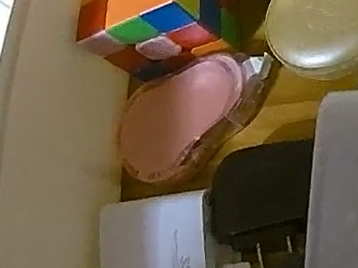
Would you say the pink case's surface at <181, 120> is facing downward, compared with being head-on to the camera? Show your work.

Normal (right, down, forward): x=-0.56, y=-0.22, z=-0.80
Result: no

